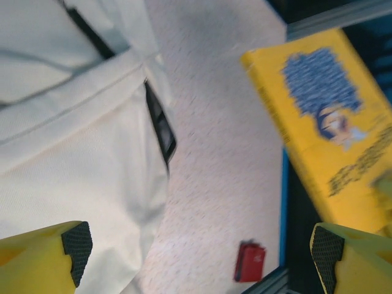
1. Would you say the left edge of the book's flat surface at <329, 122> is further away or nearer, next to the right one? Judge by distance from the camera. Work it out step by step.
Normal (right, down, forward): [0.26, -0.26, -0.93]
Result: nearer
